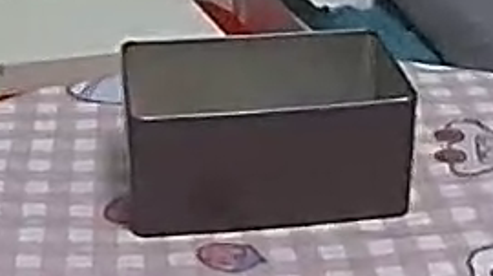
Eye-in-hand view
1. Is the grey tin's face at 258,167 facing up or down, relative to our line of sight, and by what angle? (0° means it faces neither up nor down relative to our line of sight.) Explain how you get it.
Normal (right, down, forward): x=0.15, y=0.46, z=-0.88
Result: Down by 29°
